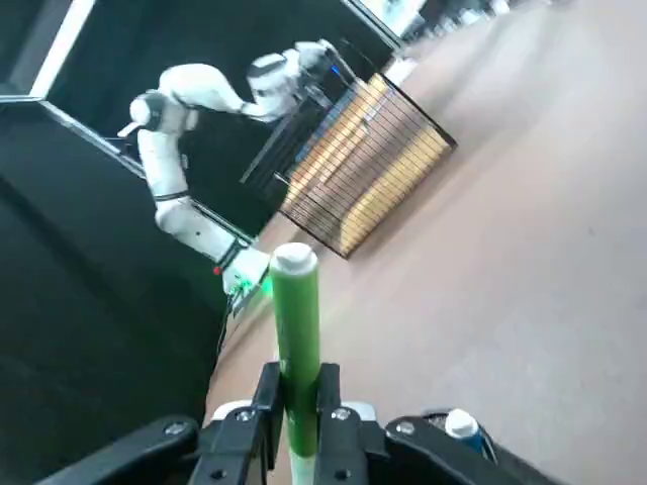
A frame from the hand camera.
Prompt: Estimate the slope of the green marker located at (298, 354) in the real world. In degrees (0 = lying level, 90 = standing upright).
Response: 40°

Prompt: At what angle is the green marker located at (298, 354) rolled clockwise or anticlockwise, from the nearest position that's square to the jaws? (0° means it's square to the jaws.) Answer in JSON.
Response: {"direction": "none", "degrees": 0}

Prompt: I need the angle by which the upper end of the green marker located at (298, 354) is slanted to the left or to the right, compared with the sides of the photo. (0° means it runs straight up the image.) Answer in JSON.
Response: {"direction": "left", "degrees": 3}

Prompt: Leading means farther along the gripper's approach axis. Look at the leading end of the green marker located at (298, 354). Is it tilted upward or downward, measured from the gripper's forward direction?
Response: down

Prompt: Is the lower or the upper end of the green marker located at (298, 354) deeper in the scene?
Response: the lower end

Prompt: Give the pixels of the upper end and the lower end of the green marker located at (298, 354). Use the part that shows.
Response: (292, 242) and (305, 484)

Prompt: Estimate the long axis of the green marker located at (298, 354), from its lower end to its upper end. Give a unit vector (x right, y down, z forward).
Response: [-0.02, -0.91, -0.41]

